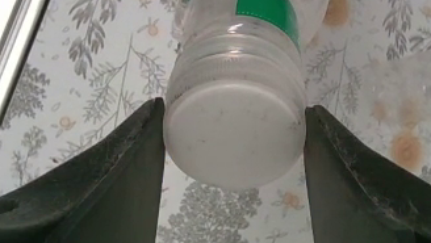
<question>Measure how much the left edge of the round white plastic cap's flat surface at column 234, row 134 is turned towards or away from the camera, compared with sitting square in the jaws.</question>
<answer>Towards the camera by 1 degree</answer>
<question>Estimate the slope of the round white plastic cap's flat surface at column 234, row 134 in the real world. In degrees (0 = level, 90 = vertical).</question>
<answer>43 degrees</answer>
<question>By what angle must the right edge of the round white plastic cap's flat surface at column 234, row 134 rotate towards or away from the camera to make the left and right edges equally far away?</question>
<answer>0 degrees</answer>
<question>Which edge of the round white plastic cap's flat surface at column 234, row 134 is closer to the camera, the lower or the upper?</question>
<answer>The upper edge</answer>
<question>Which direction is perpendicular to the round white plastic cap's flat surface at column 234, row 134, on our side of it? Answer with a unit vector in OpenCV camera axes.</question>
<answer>(-0.03, 0.57, -0.82)</answer>
